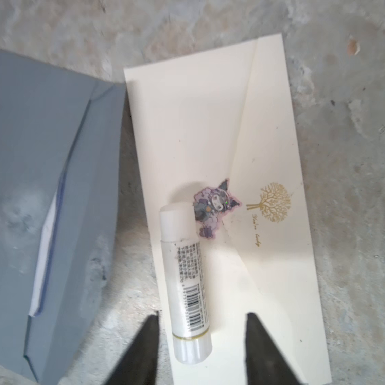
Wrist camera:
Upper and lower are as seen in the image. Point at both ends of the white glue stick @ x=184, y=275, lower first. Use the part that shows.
x=194, y=363 and x=175, y=202
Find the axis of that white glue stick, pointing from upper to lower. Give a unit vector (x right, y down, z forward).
(0.12, 0.99, 0.04)
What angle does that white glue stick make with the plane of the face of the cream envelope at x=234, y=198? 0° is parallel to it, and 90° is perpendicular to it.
2°.
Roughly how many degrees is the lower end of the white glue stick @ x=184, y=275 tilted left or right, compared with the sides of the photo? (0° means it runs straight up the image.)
7° right.
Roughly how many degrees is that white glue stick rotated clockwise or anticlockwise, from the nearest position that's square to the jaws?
7° anticlockwise.
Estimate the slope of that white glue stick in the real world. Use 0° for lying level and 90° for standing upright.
2°.
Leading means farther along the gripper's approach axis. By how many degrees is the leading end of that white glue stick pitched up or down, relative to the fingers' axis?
67° up.
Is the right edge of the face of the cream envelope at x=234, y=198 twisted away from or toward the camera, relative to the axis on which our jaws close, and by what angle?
6° toward.
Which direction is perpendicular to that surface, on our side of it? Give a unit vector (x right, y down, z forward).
(-0.12, 0.02, -0.99)
